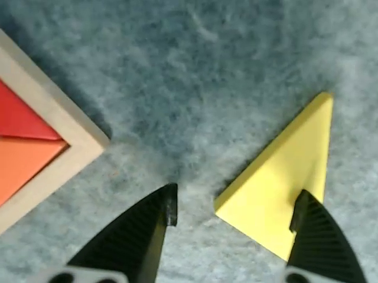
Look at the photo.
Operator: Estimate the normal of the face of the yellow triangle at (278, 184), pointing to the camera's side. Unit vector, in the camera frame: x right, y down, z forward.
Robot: (0.02, 0.39, -0.92)
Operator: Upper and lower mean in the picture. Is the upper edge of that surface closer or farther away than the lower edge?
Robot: closer
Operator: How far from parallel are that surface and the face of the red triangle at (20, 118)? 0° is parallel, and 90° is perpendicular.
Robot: 1 degree
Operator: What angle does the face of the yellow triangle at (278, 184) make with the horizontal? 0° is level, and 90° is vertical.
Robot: 2 degrees
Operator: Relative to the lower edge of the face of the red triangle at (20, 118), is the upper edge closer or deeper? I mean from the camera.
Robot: closer
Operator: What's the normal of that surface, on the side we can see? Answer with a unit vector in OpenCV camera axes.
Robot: (0.01, 0.37, -0.93)
